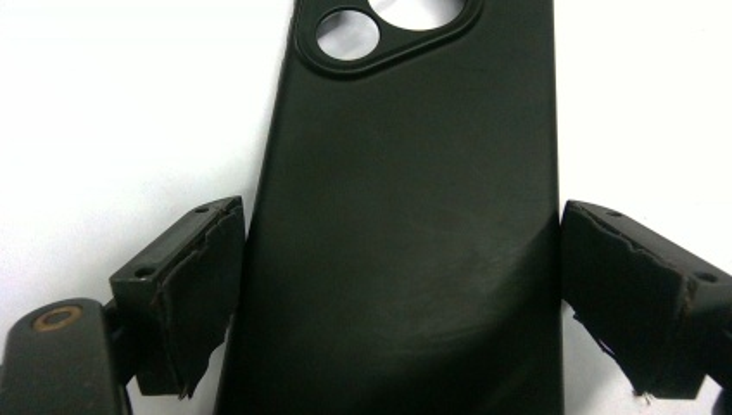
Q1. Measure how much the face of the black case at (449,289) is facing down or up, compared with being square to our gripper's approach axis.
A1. Up by 31 deg.

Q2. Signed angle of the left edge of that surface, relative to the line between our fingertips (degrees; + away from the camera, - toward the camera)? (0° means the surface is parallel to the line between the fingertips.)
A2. 4

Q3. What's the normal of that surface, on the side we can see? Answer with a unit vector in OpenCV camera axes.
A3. x=-0.07, y=-0.22, z=-0.97

